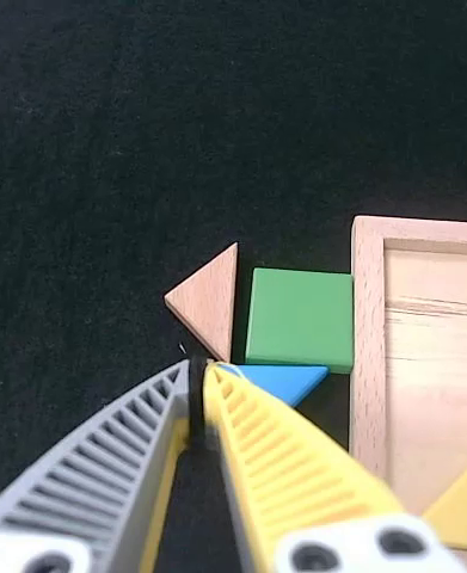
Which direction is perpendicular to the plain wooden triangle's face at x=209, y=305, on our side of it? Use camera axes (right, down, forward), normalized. [0.01, -0.48, -0.88]
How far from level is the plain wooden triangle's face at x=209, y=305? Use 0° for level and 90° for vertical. 2 deg
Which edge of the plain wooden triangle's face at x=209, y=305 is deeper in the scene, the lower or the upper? Upper
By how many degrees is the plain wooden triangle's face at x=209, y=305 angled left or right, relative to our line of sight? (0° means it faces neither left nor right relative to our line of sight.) 2 deg left
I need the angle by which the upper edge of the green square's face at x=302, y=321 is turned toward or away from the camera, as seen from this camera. 24 deg away
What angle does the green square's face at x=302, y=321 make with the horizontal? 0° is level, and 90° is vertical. 2 deg
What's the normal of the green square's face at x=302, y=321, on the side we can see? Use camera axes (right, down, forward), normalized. [-0.01, -0.46, -0.89]
